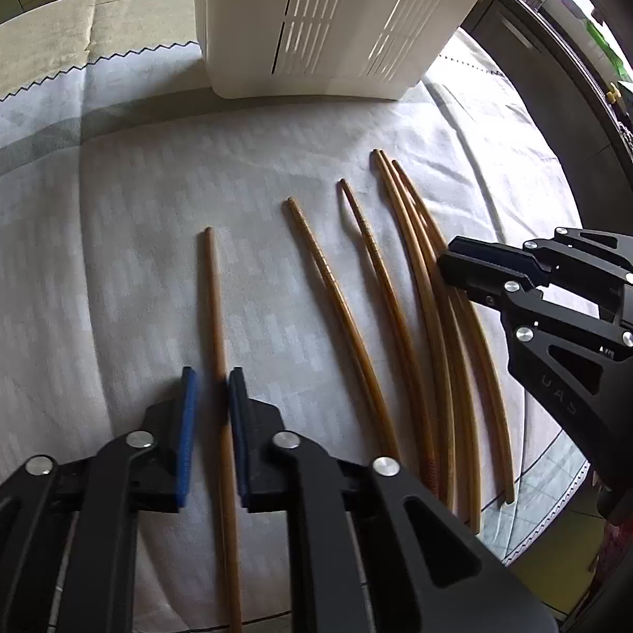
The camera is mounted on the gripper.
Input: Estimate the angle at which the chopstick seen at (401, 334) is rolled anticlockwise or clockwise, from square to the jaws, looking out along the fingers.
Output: 19° anticlockwise
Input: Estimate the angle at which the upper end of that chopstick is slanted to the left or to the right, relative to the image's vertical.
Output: 16° left
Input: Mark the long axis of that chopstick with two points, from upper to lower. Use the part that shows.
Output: (342, 179) and (430, 496)
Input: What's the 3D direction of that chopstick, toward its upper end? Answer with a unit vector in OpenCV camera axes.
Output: x=-0.32, y=-0.95, z=0.00
